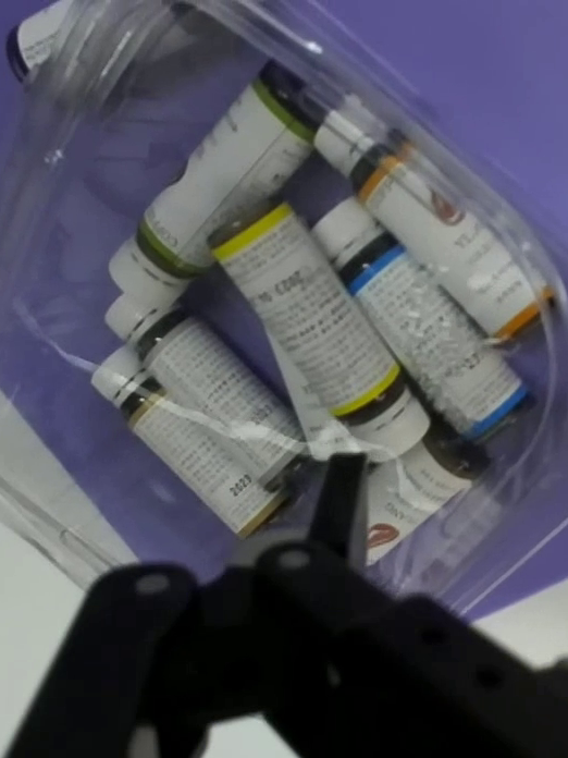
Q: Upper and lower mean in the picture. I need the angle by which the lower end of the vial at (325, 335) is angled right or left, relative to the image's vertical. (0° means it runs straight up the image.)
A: right by 36°
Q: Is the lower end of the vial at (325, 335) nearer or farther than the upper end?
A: farther
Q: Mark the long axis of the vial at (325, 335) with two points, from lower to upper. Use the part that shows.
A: (409, 449) and (237, 215)
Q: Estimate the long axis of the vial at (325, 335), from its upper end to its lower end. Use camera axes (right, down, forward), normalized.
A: x=0.59, y=0.77, z=0.23
